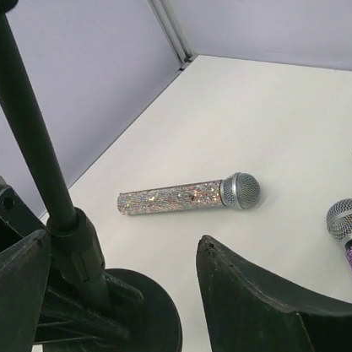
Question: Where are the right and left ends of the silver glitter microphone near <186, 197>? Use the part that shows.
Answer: <259, 188> and <117, 206>

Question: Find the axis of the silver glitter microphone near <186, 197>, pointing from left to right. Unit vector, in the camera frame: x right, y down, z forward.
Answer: x=0.86, y=-0.15, z=-0.49

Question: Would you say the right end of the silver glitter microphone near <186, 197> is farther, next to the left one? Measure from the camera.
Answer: no

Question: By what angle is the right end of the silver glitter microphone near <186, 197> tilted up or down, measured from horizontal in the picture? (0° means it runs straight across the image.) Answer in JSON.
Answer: {"direction": "up", "degrees": 7}

